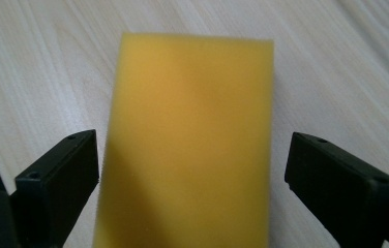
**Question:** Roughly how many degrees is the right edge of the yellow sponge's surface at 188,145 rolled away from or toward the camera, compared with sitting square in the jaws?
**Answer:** Toward by 4 degrees.

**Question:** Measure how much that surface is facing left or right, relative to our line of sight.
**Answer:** Right by 2 degrees.

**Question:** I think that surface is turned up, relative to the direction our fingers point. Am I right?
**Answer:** Yes.

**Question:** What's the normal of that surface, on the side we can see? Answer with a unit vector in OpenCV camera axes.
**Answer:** [0.05, -0.14, -0.99]

